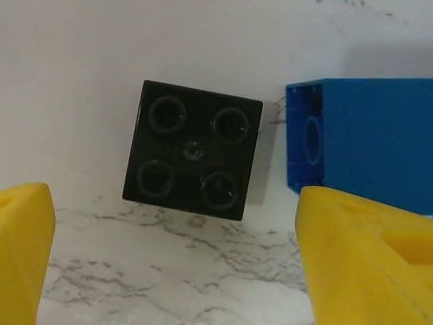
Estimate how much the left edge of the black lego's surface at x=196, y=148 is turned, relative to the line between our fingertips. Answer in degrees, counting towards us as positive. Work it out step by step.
Normal (right, down, forward): x=0.14, y=0.15, z=-0.98
Line between the fingertips: x=1.00, y=0.00, z=0.10
Result: 2
